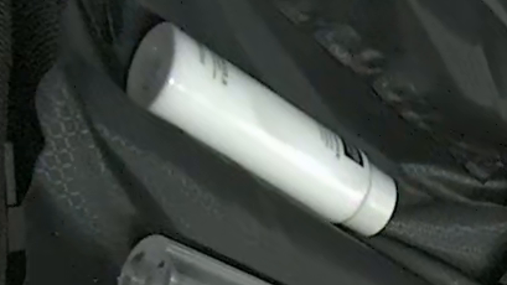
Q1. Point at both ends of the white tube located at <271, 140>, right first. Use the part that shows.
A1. <390, 218> and <136, 52>

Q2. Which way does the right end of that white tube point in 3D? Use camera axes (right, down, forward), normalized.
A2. (0.76, 0.42, 0.49)

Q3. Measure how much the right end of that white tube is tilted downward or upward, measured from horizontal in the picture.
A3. downward by 33°

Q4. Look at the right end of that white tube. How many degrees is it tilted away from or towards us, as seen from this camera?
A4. away from us by 31°

